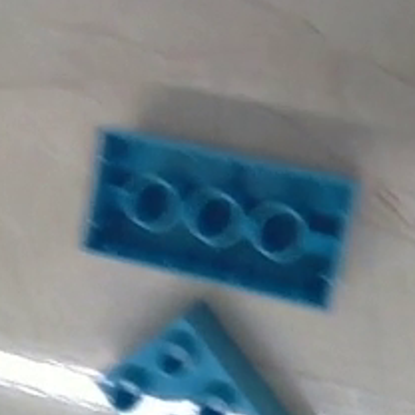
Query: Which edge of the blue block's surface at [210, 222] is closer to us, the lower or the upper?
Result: The upper edge
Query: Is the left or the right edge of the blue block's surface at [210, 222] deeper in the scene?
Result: The left edge
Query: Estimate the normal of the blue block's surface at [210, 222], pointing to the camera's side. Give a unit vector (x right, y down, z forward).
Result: x=-0.24, y=0.12, z=-0.96
